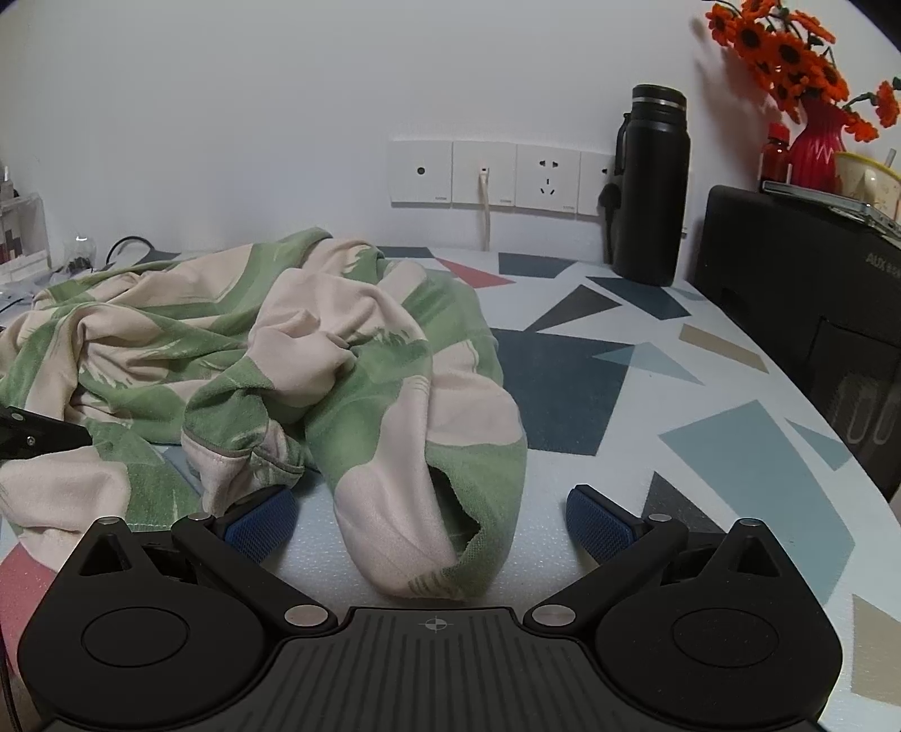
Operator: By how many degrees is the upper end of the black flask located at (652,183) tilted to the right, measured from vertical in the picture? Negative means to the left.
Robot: 5
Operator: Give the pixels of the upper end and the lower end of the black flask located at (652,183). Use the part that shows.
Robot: (658,85) and (639,282)
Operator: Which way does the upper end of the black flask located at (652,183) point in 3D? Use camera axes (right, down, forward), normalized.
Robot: (0.03, -0.89, -0.46)
